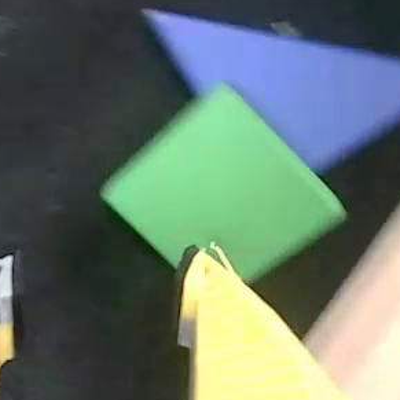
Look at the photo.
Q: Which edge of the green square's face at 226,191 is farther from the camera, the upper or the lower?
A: lower
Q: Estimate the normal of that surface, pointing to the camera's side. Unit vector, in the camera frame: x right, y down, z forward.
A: [-0.02, 0.28, -0.96]
